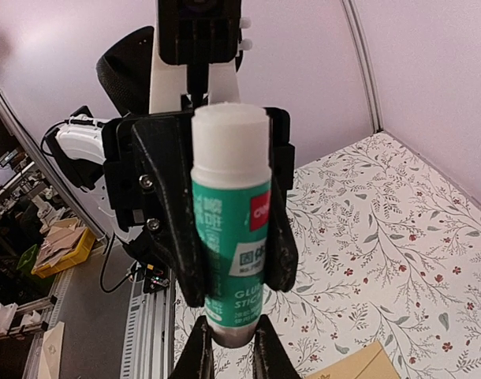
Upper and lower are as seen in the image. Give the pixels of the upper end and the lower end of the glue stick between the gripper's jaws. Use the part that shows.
[228, 103] and [236, 347]
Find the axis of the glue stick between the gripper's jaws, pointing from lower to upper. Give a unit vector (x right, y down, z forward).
x=-0.02, y=-0.93, z=-0.35
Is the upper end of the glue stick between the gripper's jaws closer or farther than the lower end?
Closer
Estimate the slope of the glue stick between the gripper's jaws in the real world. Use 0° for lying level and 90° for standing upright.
64 degrees
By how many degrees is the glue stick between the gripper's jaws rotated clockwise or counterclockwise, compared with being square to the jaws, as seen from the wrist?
0 degrees
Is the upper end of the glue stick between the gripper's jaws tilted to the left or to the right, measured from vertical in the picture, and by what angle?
2 degrees left
